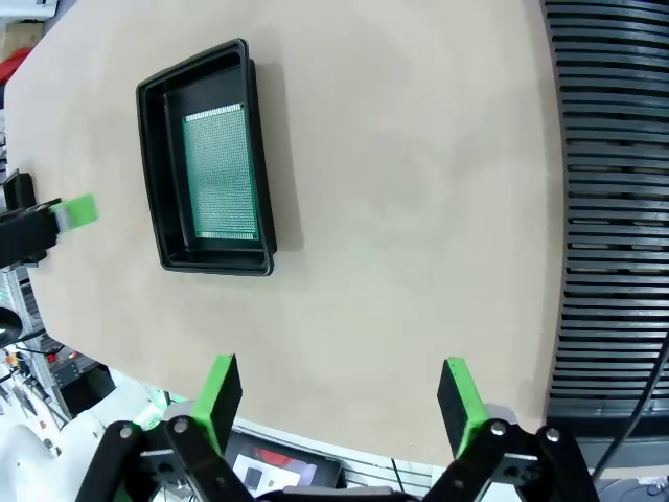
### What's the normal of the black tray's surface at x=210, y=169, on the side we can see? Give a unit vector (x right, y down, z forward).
[-0.42, 0.27, -0.87]

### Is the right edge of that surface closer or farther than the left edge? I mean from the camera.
Closer

